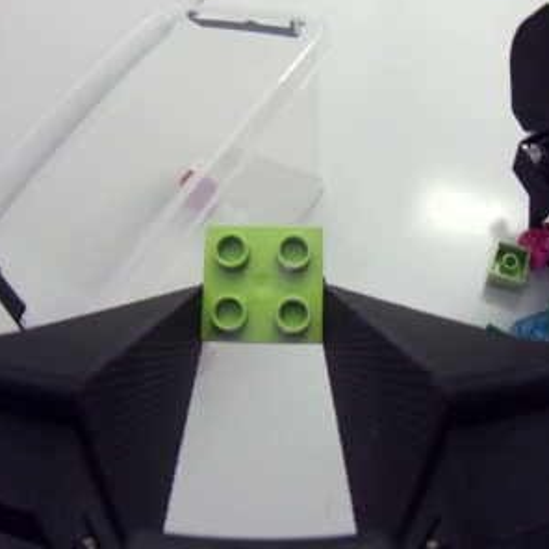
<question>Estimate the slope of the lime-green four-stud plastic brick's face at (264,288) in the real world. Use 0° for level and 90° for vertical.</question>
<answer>23°</answer>
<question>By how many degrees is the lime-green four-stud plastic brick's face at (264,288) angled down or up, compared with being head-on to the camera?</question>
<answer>up by 3°</answer>
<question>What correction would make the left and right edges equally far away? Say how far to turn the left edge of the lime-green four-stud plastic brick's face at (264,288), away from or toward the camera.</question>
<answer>turn it toward the camera by 3°</answer>
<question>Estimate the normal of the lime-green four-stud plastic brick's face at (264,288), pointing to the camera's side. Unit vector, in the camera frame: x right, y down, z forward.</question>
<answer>x=-0.03, y=-0.09, z=-1.00</answer>
